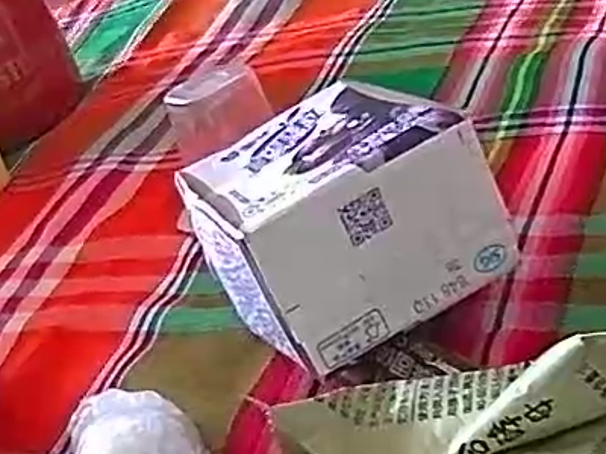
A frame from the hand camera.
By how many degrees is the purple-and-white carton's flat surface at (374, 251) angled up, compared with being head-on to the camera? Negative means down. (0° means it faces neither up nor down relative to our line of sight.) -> -17
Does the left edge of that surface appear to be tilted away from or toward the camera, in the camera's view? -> Toward.
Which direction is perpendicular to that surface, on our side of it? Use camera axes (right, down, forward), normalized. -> (0.29, 0.24, -0.93)
